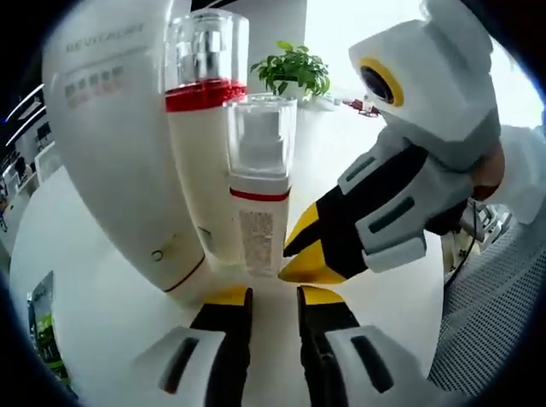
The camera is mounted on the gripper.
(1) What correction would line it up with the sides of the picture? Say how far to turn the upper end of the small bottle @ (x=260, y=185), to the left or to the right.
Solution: turn it 2° right
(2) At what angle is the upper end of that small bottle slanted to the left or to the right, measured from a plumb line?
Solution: 2° left
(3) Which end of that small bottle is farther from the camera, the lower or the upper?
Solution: lower
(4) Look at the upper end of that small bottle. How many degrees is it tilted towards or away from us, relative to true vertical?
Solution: 4° away
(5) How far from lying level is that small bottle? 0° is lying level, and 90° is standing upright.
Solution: 86°
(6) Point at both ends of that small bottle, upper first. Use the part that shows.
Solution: (x=259, y=94) and (x=264, y=276)
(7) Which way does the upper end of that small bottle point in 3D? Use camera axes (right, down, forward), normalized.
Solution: (0.01, -0.81, -0.59)
